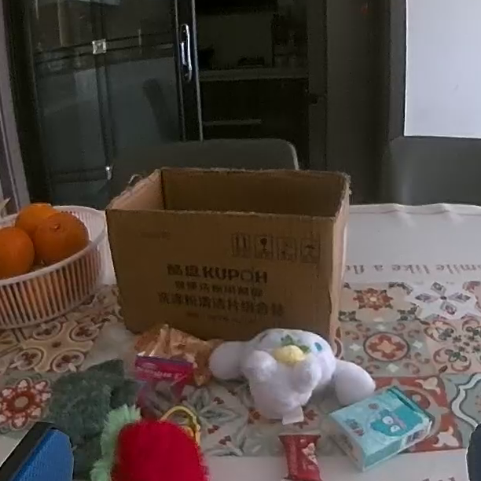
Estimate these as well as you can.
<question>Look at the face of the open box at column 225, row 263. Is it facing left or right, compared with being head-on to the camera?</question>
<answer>left</answer>
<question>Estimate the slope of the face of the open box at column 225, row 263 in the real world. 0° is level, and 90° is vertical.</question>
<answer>90°</answer>
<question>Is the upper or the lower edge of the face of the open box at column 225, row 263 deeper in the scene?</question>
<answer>lower</answer>
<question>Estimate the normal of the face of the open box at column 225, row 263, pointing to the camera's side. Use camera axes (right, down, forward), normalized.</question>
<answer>[-0.28, 0.41, -0.87]</answer>
